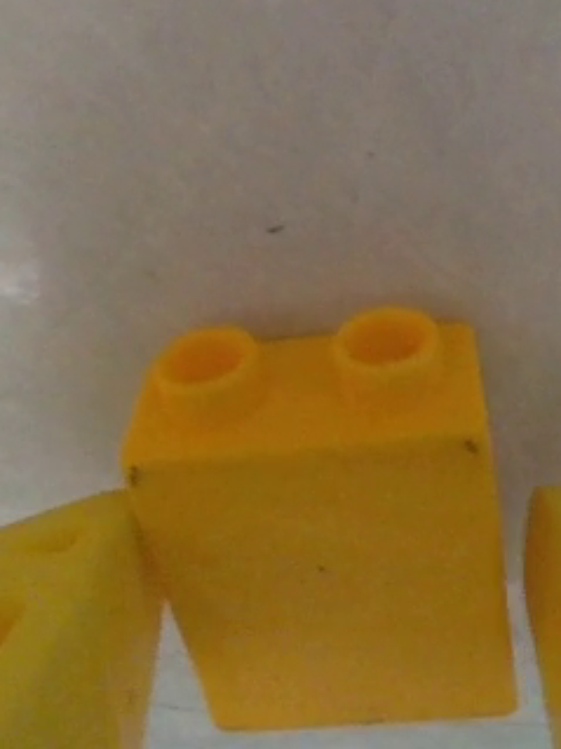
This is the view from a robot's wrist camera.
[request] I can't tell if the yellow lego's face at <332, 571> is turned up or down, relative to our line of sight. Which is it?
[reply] Down
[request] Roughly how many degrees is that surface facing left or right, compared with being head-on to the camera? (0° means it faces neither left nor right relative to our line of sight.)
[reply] Left by 4°
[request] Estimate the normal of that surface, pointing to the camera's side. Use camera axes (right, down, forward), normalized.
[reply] x=-0.09, y=0.62, z=-0.78
